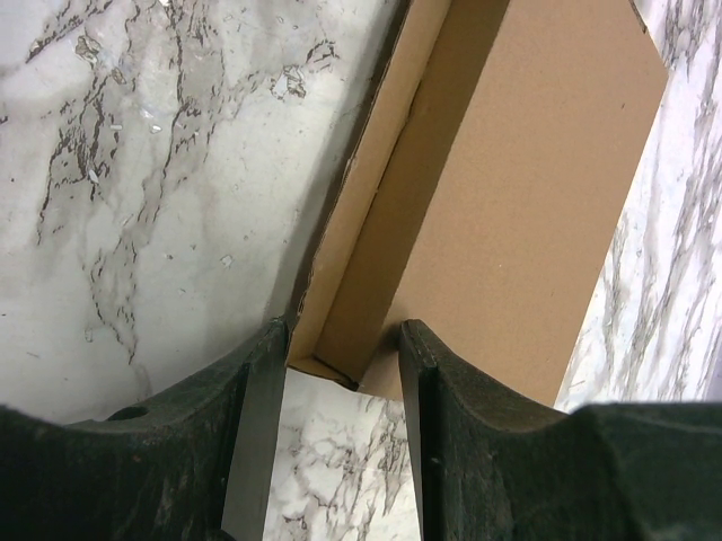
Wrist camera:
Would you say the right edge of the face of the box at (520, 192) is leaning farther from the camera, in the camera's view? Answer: Yep
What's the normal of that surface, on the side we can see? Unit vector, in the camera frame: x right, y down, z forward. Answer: x=0.58, y=0.19, z=-0.79
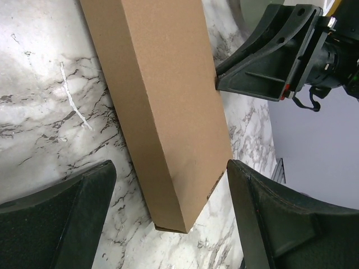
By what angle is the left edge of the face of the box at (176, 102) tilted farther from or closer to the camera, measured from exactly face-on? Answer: 59° closer
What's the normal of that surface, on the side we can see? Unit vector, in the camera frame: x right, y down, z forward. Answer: x=0.86, y=-0.06, z=-0.51
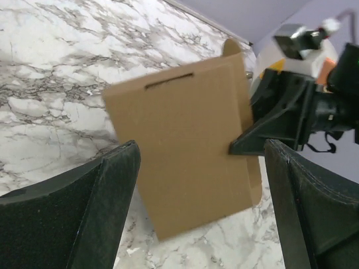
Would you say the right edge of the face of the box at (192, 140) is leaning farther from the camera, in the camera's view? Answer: Yep
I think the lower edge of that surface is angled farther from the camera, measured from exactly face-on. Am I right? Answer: Yep
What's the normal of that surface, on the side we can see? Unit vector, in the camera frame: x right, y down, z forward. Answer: x=0.18, y=0.40, z=-0.90
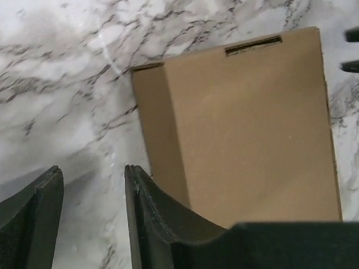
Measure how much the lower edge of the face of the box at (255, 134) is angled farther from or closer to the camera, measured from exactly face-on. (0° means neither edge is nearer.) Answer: 7° farther
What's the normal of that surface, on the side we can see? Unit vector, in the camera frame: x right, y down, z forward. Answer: x=0.64, y=0.08, z=-0.77
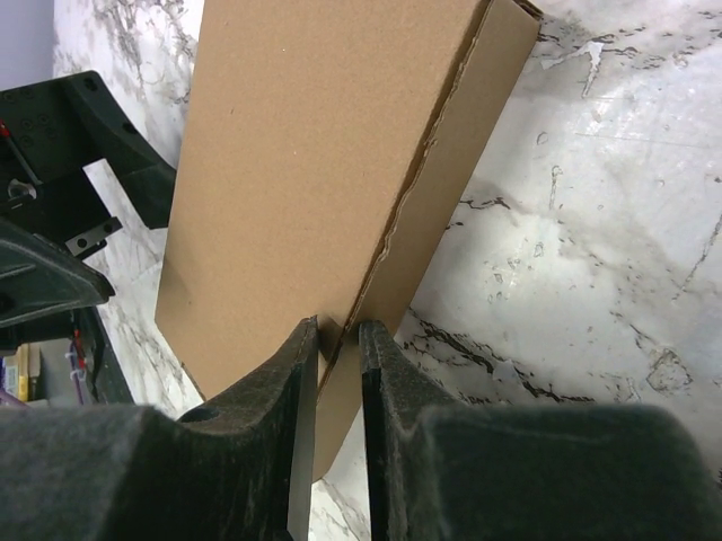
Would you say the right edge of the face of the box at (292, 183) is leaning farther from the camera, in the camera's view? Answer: Nope
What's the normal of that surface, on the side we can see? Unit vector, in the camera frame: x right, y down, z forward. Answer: x=-0.69, y=0.12, z=-0.71
